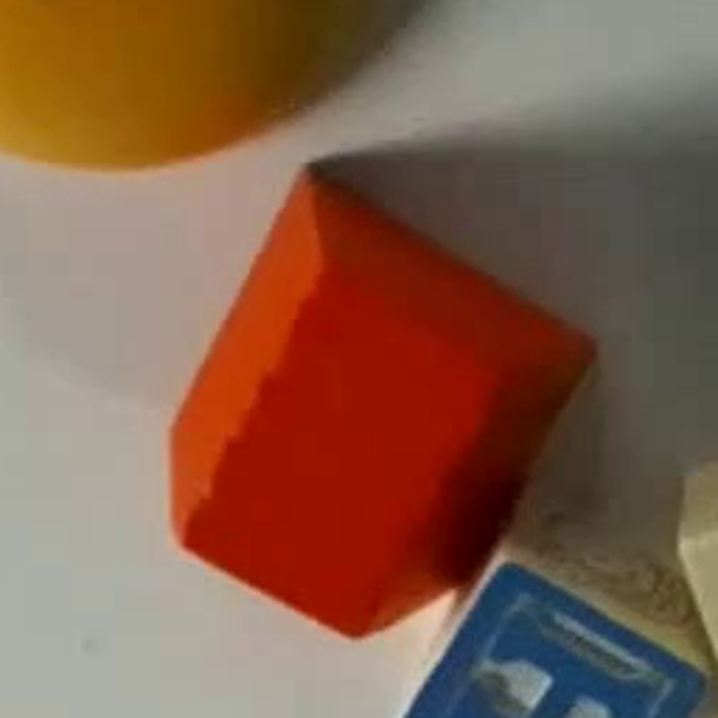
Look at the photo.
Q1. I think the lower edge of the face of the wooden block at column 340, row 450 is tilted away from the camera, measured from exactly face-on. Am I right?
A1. Yep.

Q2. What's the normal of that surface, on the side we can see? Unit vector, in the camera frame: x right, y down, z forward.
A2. [-0.16, 0.28, -0.95]

